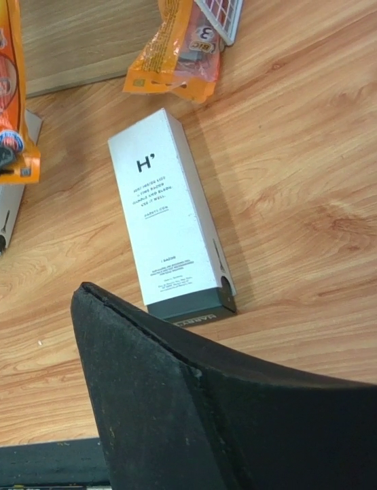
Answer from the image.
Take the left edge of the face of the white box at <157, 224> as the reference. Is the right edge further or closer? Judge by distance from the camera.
closer
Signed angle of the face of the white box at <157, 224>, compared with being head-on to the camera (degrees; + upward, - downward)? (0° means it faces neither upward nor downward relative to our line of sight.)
19
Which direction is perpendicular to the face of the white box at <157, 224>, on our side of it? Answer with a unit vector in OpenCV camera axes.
(-0.39, -0.25, -0.88)
